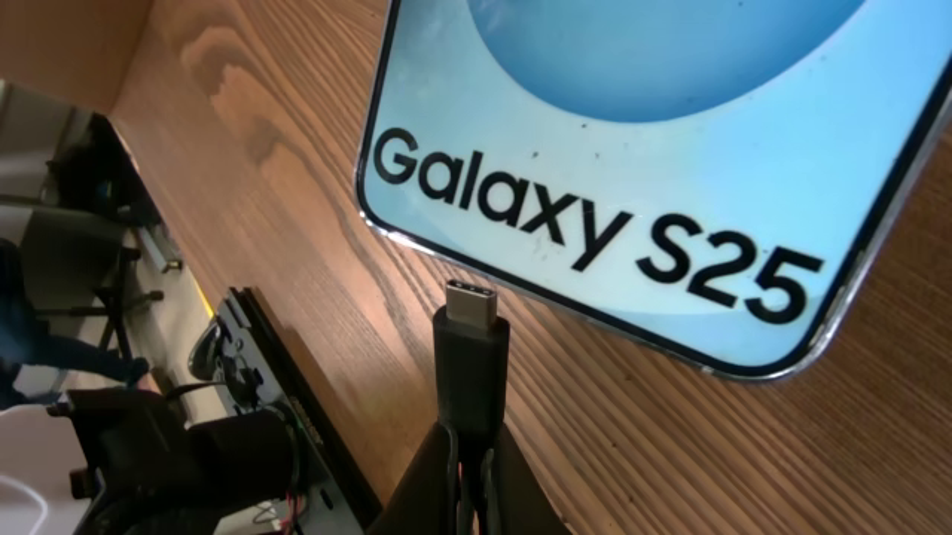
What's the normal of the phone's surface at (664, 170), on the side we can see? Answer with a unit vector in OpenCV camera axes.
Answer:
x=-0.46, y=0.13, z=-0.88
